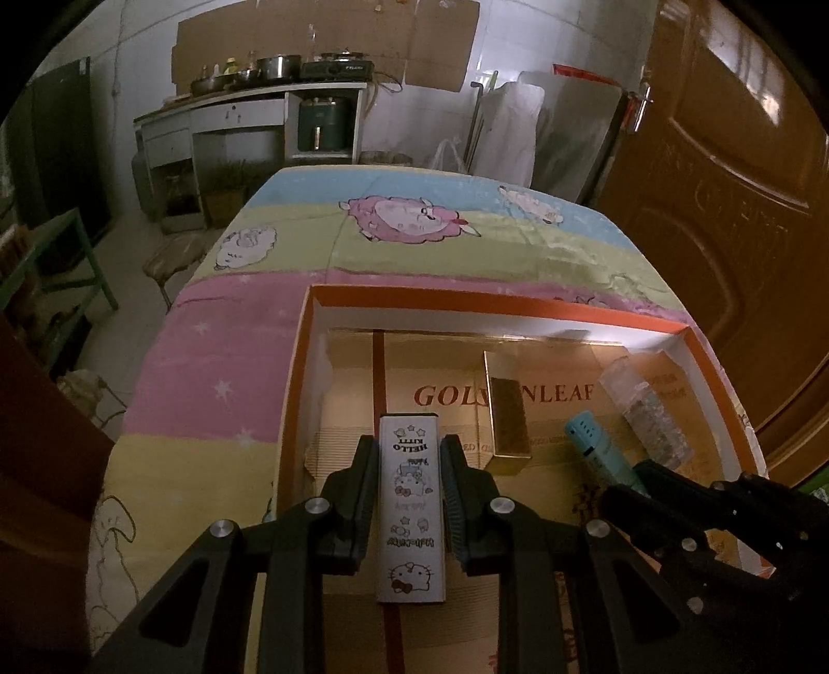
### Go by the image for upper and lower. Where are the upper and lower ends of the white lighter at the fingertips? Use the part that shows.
406,413 and 415,604

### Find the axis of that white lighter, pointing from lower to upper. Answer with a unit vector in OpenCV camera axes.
(-0.05, -0.75, 0.66)

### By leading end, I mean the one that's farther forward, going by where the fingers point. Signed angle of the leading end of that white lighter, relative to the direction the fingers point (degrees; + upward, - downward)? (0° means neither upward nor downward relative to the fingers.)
38

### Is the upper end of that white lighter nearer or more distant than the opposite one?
More distant.

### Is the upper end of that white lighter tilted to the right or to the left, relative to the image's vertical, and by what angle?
3° to the left.

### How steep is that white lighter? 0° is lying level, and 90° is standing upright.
2°.

